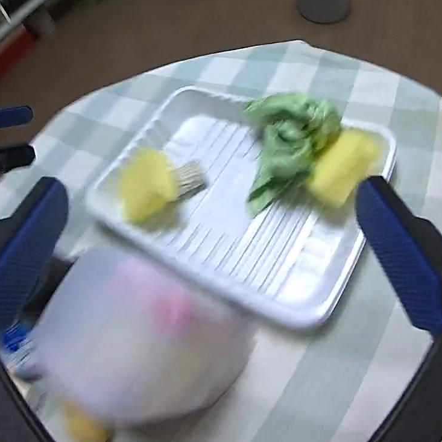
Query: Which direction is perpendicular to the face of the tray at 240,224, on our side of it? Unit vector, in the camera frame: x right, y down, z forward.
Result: x=-0.28, y=-0.46, z=-0.84
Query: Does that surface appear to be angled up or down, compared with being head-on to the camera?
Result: Up
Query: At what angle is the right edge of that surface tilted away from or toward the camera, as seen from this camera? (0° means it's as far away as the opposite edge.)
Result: Toward the camera by 16 deg
